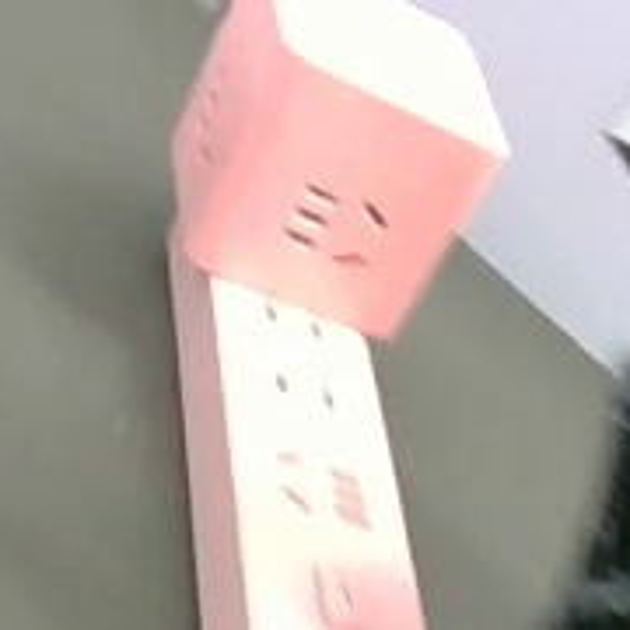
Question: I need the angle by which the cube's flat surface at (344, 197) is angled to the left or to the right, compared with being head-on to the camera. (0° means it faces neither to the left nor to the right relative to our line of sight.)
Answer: right by 8°

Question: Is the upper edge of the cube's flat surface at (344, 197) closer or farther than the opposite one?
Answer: closer

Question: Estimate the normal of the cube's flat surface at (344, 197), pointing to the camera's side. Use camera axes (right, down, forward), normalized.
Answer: [0.10, 0.59, -0.80]

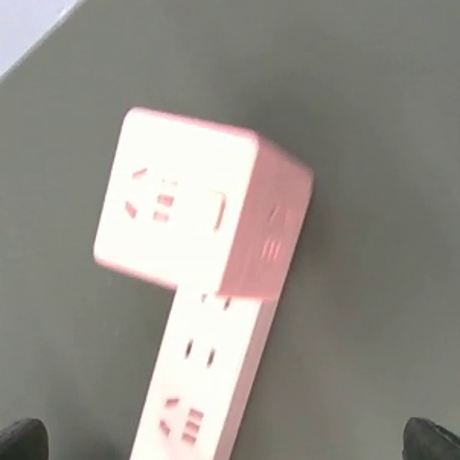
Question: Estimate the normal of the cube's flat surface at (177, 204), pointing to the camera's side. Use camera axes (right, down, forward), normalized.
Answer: [-0.36, -0.09, -0.93]

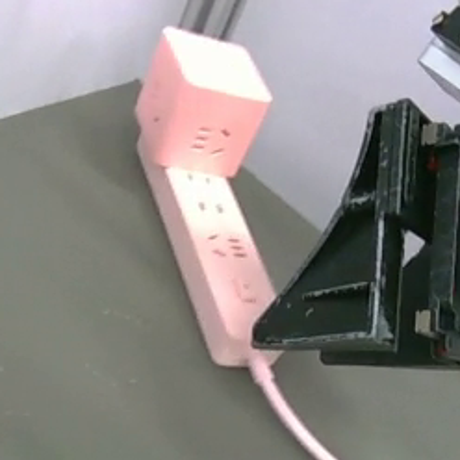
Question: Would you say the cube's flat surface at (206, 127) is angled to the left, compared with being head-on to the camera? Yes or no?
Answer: no

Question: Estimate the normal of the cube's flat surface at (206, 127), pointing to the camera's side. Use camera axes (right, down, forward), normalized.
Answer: [0.24, 0.60, -0.76]

